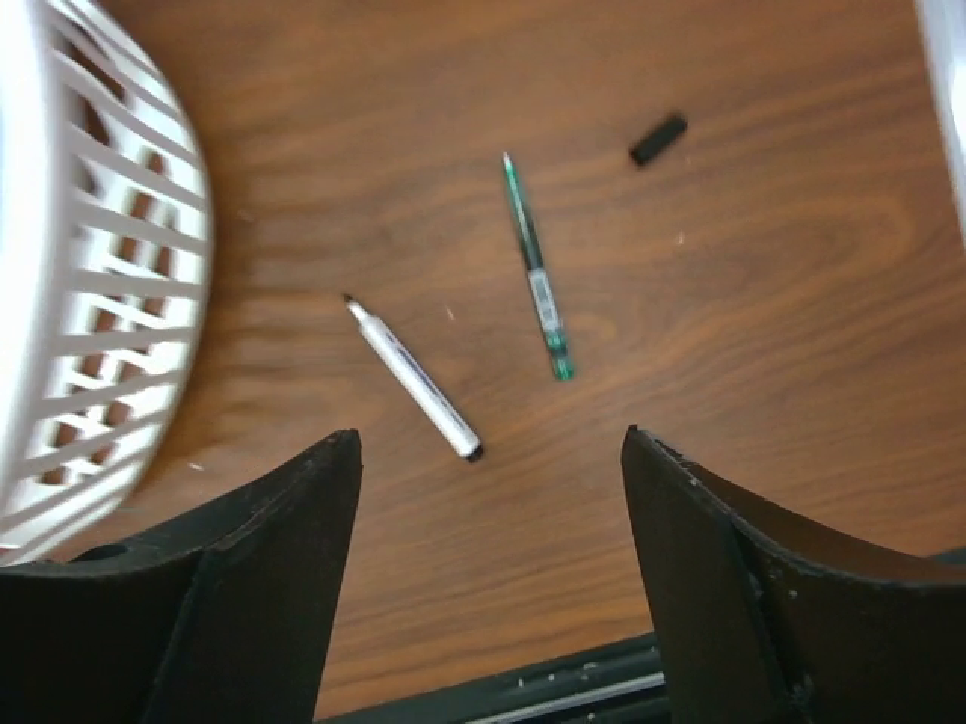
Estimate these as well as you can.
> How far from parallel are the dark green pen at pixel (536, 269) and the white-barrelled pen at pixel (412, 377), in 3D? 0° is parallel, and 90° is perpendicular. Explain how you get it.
Ends: upper (505, 152); lower (565, 380)
Axis, lower to upper (right, down, forward): (-0.26, -0.96, -0.05)
Other ends: upper (344, 293); lower (478, 458)
Other axis, lower to upper: (-0.62, -0.78, -0.07)
Result: 23°
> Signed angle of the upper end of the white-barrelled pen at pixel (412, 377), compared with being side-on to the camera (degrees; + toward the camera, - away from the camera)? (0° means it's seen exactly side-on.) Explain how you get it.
Ends: upper (344, 293); lower (478, 458)
Axis, lower to upper (right, down, forward): (-0.62, -0.78, -0.07)
Result: 1
